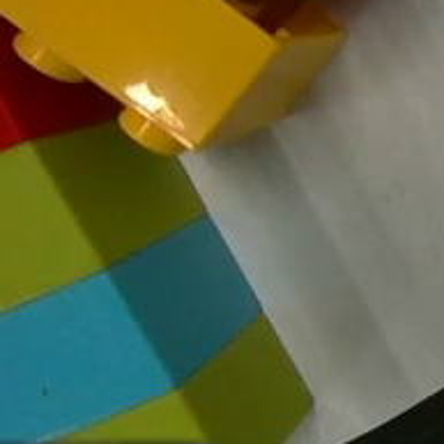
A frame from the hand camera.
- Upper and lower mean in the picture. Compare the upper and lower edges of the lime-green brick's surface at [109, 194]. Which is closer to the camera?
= The lower edge.
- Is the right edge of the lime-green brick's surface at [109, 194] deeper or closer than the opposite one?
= Deeper.
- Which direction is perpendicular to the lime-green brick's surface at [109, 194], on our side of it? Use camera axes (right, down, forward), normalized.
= [0.80, -0.34, -0.50]
